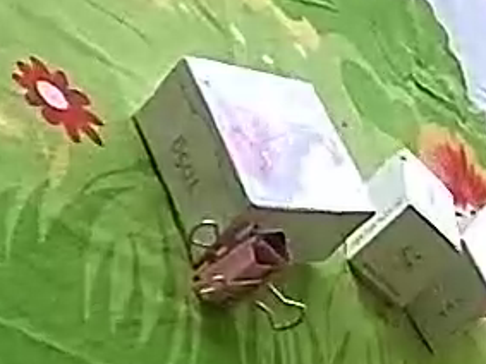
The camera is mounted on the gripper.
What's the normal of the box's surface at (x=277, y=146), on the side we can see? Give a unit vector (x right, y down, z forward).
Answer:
(0.67, -0.55, -0.50)
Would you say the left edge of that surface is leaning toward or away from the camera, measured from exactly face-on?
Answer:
toward the camera
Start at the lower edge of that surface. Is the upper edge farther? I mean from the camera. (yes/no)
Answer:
yes
